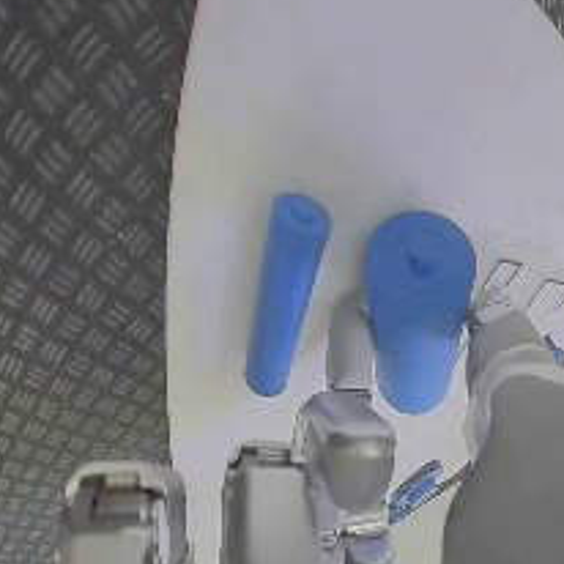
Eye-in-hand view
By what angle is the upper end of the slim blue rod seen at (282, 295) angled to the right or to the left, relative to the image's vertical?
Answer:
Right by 12 degrees
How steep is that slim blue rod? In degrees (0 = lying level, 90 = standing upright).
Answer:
3 degrees
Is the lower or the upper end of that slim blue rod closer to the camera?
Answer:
Upper
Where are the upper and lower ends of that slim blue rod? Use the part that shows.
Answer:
(305, 195) and (263, 396)
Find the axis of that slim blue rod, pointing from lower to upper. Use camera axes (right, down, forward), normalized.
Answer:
x=0.20, y=-0.81, z=-0.55
